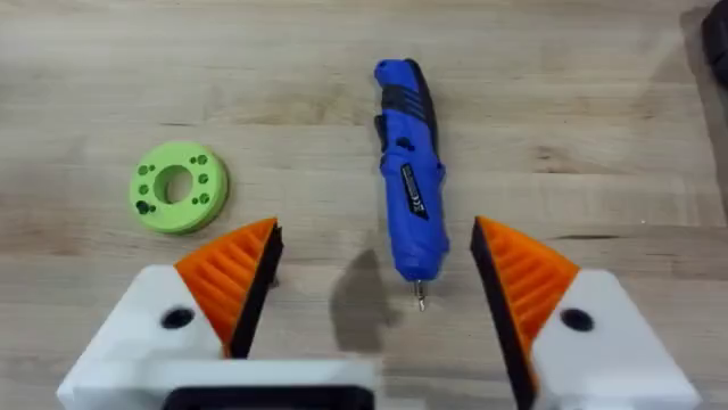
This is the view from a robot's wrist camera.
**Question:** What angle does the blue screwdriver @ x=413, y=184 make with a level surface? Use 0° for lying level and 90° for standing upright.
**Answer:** 1 degree

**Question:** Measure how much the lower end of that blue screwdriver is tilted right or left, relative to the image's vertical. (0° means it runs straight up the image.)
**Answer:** 4 degrees right

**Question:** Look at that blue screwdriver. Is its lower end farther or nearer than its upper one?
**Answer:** nearer

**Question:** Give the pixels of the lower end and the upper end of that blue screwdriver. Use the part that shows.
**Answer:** x=422, y=310 and x=404, y=57

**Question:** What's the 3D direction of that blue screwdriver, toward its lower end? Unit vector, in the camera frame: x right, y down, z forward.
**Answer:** (0.04, 0.97, -0.26)

